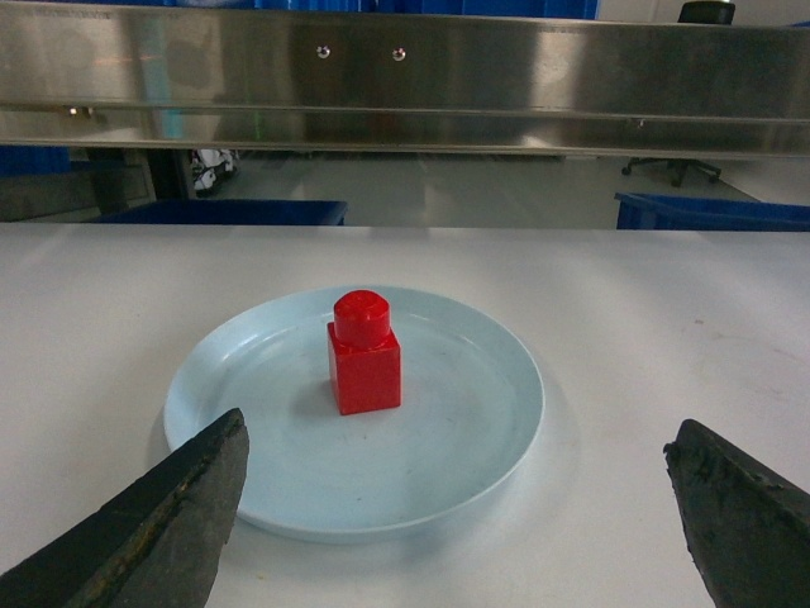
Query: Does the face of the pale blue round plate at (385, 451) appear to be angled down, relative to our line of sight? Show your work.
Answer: Normal (right, down, forward): (0.01, -0.83, -0.55)
Result: no
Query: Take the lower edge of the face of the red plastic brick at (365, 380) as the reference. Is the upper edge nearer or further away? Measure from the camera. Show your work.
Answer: Normal (right, down, forward): (0.25, 0.52, -0.82)
Result: nearer
